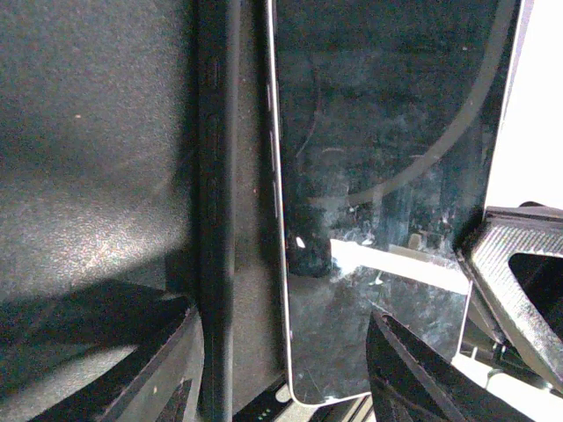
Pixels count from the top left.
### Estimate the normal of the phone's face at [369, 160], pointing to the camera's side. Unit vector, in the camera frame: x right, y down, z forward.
(0.30, 0.28, -0.91)

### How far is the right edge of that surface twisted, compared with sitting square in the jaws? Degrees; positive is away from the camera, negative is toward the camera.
18

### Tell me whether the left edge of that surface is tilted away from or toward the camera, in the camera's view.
Toward the camera.

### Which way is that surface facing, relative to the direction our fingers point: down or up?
Up.

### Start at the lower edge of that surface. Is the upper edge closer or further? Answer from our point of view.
Closer.

